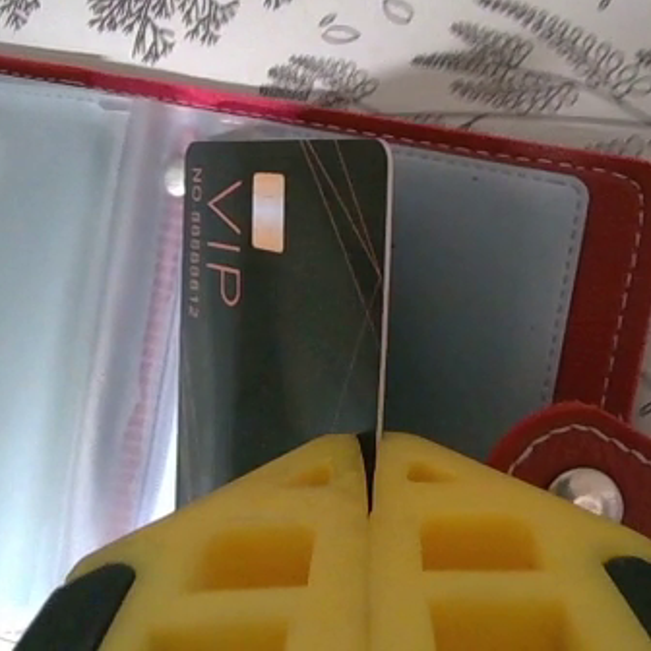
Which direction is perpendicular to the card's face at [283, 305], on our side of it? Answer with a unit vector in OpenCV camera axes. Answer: [-0.62, 0.15, -0.77]
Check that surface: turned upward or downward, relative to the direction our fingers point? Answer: Upward
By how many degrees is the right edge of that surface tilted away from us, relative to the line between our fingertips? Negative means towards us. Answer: -36
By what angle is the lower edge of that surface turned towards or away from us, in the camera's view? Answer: Away from us by 9 deg
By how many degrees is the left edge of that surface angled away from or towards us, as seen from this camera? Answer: Away from us by 42 deg
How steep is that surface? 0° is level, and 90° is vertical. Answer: 17 deg
